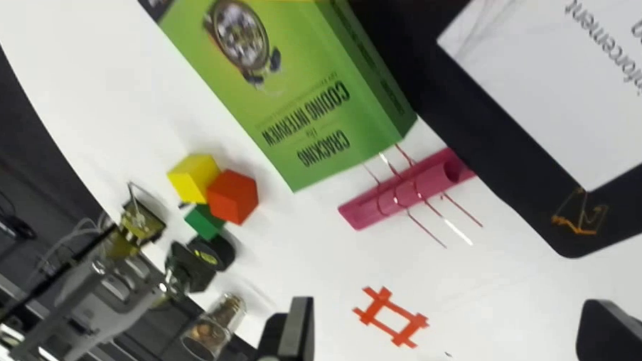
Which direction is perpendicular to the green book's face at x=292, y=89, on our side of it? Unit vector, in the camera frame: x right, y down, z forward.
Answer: [-0.48, 0.57, -0.67]
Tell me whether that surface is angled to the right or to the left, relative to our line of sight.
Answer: To the left.
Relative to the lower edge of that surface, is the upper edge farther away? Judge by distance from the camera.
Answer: No.
